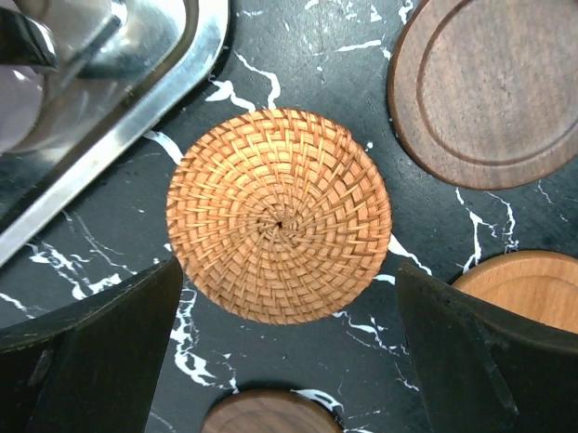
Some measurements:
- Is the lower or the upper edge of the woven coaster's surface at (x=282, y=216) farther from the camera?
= The lower edge.
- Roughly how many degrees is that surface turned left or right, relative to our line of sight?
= Left by 7°.
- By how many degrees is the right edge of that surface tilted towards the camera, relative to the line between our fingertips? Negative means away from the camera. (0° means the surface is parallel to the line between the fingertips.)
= 5
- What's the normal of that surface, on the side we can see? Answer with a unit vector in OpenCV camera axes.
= [-0.09, 0.29, -0.95]
